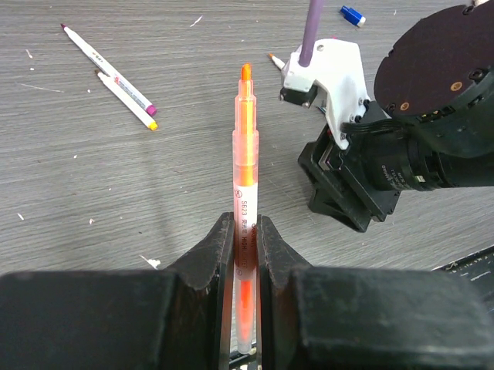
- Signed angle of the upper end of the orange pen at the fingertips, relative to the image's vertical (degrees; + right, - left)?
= 0
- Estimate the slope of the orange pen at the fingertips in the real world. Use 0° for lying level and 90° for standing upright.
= 37°
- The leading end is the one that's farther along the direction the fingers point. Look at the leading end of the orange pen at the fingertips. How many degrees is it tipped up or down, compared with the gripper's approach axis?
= Up by 63°
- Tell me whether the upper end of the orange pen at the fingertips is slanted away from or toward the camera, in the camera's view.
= Toward the camera
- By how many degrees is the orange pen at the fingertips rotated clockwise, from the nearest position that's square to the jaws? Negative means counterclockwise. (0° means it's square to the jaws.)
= -1
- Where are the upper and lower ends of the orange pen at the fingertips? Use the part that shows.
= (245, 64) and (245, 353)
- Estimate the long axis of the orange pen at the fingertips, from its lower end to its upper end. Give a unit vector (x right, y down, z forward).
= (0.00, -0.92, -0.39)
